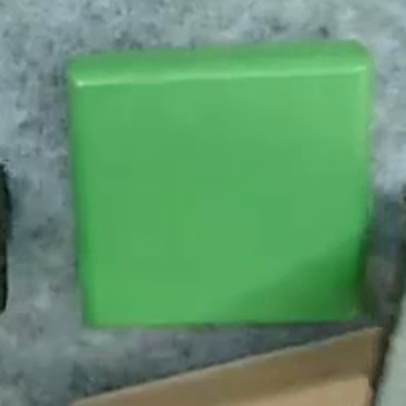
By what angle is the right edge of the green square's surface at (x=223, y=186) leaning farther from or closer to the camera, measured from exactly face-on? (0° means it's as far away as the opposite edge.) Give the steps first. Normal (right, down, forward): [0.09, 0.44, -0.89]
Result: 7° farther from the camera
